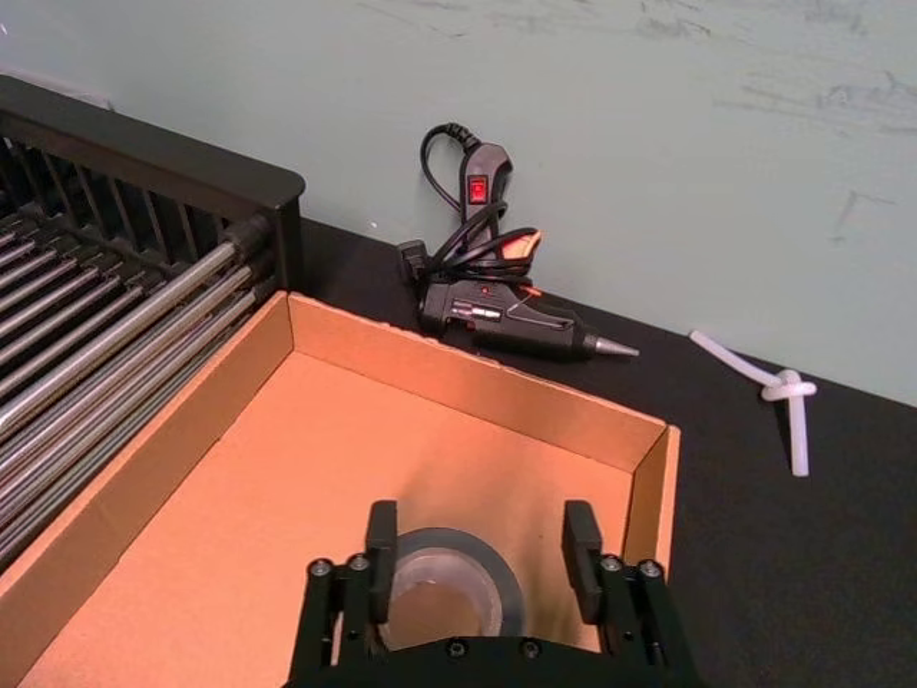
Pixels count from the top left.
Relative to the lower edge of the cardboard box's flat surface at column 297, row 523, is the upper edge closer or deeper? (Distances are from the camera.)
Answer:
deeper
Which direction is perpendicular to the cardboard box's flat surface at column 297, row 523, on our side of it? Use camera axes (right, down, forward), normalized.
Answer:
x=0.11, y=-0.71, z=-0.69
